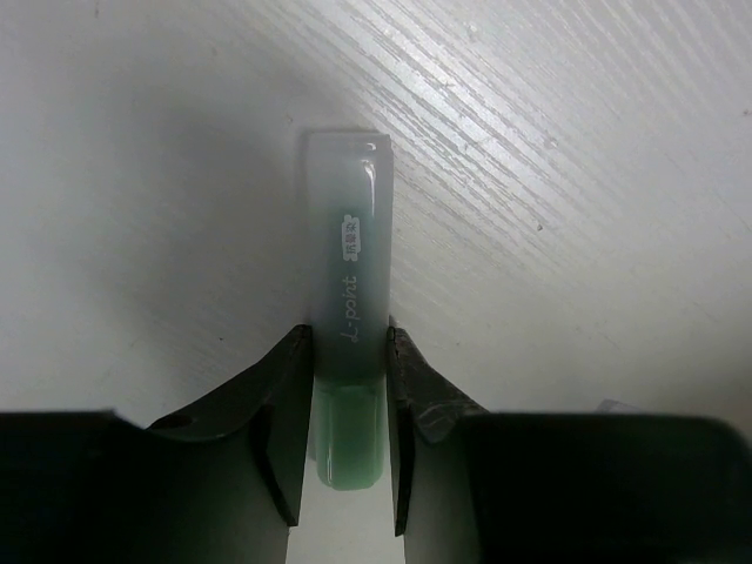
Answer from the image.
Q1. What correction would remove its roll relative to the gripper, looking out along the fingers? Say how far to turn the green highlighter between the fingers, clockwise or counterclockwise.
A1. Turn it 2 deg counterclockwise.

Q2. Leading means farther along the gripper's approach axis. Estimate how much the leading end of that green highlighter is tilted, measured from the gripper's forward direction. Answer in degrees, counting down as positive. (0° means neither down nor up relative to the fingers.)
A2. -58

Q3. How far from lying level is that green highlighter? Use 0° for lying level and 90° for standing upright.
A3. 3 deg.

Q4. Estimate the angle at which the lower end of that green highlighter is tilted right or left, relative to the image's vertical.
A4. 1 deg left.

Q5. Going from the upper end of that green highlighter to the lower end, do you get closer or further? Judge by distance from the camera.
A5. Further.

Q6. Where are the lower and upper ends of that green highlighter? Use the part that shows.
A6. (349, 489) and (352, 132)

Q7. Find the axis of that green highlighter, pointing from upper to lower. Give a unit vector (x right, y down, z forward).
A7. [-0.03, 0.95, 0.31]

